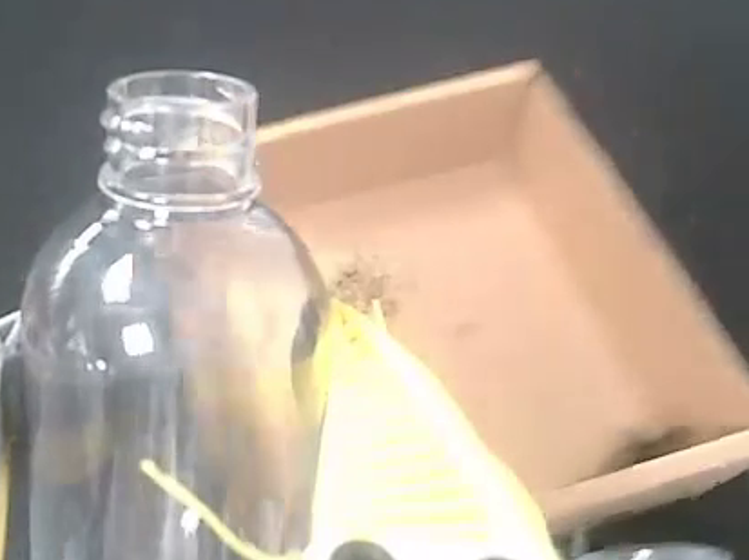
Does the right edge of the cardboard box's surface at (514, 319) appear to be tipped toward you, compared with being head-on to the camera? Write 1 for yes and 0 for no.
0
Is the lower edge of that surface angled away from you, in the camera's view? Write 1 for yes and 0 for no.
0
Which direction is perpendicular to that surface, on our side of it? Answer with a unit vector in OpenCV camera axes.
(0.13, -0.46, -0.88)
